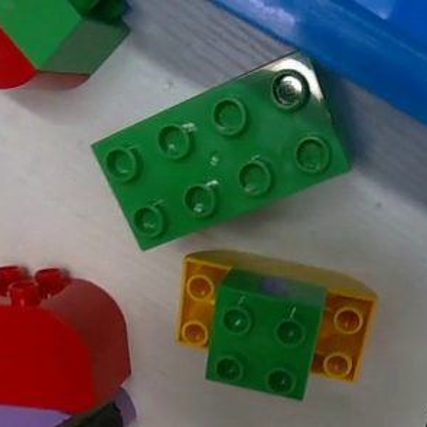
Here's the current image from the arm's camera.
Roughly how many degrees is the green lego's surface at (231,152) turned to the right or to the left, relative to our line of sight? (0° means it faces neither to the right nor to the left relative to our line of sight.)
13° to the left.

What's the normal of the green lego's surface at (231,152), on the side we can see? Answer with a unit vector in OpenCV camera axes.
[-0.25, 0.20, -0.95]

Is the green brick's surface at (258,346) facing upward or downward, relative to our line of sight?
Downward.

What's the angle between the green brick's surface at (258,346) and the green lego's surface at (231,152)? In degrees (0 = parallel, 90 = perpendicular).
2°.

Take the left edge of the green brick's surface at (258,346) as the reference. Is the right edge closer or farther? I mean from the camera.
Closer.

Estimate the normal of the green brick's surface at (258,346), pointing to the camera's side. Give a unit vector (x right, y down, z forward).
[-0.24, 0.17, -0.96]

